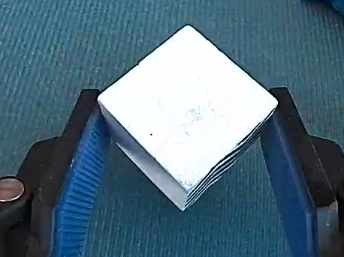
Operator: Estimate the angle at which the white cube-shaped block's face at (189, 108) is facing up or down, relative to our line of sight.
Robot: 23° up
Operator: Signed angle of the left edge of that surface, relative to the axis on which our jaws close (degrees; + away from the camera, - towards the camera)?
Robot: -2
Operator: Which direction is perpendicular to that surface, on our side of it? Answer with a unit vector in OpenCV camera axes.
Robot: [0.02, -0.35, -0.94]
